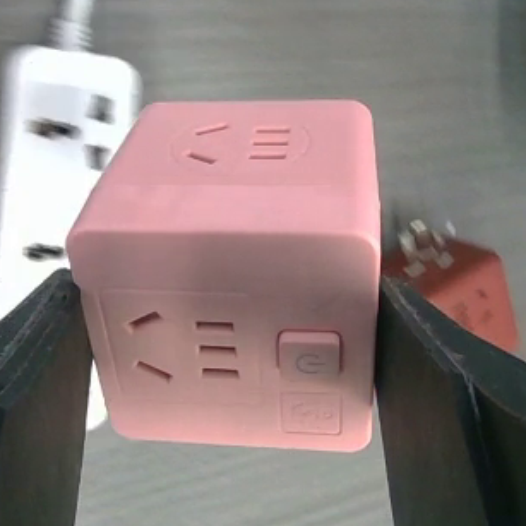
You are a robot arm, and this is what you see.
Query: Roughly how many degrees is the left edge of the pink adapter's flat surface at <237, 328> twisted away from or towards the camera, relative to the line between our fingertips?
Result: Away by 8 degrees
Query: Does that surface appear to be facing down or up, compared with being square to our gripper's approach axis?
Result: Up
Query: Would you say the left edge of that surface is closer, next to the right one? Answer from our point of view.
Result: No
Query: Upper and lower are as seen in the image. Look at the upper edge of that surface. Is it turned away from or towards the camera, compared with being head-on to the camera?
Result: Towards
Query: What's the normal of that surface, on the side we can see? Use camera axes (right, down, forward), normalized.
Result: [-0.10, 0.56, -0.82]
